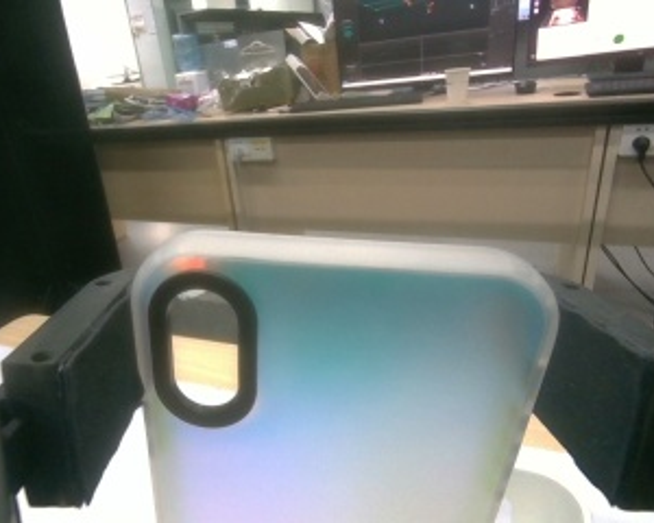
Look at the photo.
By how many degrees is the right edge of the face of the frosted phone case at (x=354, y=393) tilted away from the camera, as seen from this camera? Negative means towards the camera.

5

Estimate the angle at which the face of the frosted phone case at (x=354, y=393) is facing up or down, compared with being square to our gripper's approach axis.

2 deg down

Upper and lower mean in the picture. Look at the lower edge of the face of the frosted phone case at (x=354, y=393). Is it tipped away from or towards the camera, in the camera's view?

away from the camera

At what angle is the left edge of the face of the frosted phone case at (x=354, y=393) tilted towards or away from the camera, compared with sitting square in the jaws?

3 deg away from the camera

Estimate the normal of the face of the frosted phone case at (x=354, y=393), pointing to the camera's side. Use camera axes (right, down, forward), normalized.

[0.03, 0.35, -0.94]

